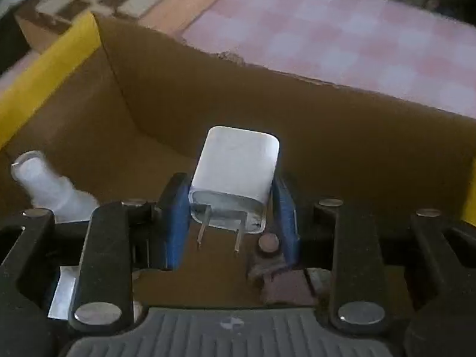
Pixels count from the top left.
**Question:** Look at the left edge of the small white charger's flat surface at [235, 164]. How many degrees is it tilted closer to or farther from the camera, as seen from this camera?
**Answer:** 0 degrees

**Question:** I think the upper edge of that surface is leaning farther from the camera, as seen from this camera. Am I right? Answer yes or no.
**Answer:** Yes

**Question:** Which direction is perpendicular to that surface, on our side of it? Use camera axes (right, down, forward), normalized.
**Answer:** [0.00, -0.52, -0.86]

